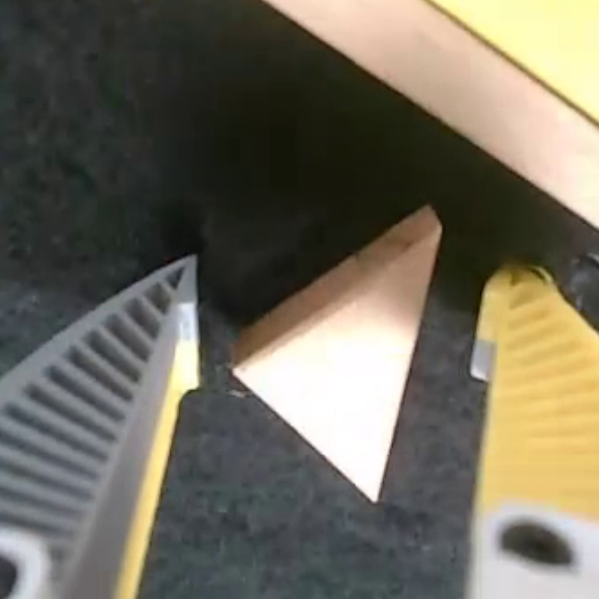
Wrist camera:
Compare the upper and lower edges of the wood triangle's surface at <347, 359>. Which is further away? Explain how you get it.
Normal (right, down, forward): (0.15, 0.60, -0.78)
Result: Lower.

